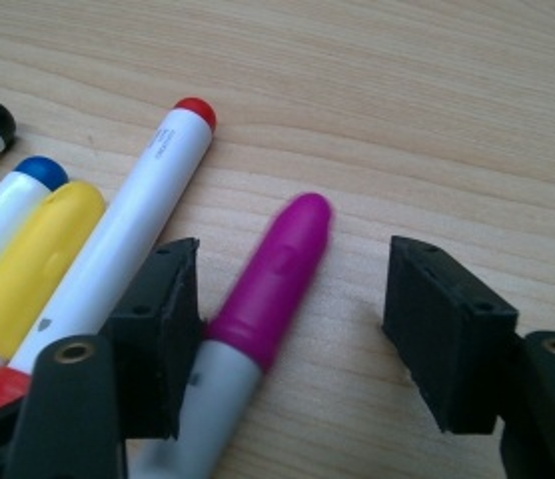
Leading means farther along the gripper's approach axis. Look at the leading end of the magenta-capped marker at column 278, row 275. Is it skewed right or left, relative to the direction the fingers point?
right

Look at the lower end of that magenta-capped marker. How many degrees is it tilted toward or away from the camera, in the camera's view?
toward the camera by 26 degrees

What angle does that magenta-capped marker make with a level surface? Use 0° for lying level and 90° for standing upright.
0 degrees

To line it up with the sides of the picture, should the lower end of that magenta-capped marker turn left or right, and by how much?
turn it right by 29 degrees

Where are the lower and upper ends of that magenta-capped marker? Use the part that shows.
column 234, row 356 and column 321, row 196

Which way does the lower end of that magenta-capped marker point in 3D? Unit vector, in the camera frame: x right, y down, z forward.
x=-0.44, y=0.76, z=-0.48

